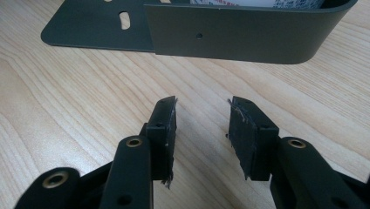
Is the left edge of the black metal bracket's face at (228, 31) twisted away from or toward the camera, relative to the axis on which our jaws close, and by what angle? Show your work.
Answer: Normal (right, down, forward): (-0.12, 0.87, -0.48)
Line between the fingertips: (1.00, 0.01, 0.01)
Result: 7 degrees away from the camera
